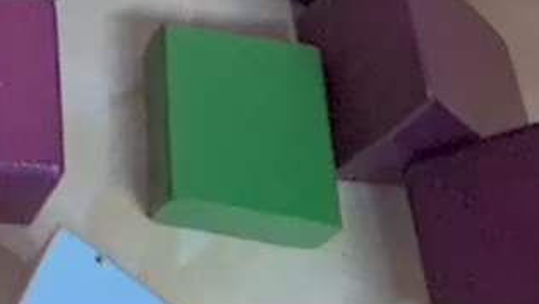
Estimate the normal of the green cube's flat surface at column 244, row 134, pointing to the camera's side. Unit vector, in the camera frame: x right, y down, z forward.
(0.32, -0.27, -0.91)
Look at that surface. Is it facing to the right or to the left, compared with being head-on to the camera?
To the right
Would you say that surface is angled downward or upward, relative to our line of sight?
Upward
